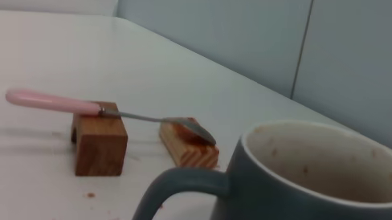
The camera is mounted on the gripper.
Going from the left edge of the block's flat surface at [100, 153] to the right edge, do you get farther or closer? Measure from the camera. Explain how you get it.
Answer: Normal (right, down, forward): (0.32, 0.34, -0.88)
Result: Farther
